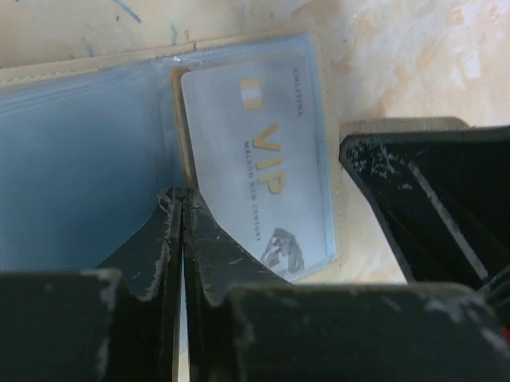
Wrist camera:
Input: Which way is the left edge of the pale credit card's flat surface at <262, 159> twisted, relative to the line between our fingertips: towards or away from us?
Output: Towards
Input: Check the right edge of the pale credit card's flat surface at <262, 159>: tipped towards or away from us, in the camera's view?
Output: Away
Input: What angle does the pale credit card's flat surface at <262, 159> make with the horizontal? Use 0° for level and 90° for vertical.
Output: 3°
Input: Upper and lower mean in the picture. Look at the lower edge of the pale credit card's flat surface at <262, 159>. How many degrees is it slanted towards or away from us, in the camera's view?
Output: 8° away
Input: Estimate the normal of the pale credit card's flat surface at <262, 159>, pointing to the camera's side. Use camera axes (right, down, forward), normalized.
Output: x=0.59, y=0.17, z=-0.79
